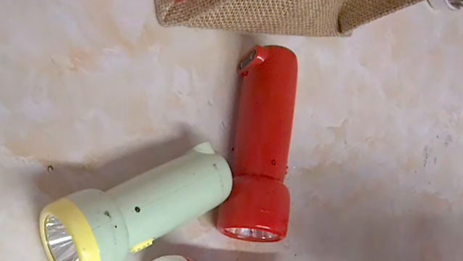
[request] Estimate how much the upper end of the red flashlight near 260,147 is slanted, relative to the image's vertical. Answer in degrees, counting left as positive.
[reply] -5
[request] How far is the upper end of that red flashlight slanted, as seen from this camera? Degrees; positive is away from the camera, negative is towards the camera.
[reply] 24
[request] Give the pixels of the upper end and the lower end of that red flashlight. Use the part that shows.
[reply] 269,45 and 252,241
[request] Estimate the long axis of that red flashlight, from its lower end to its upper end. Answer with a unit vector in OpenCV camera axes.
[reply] (0.07, -0.91, 0.42)
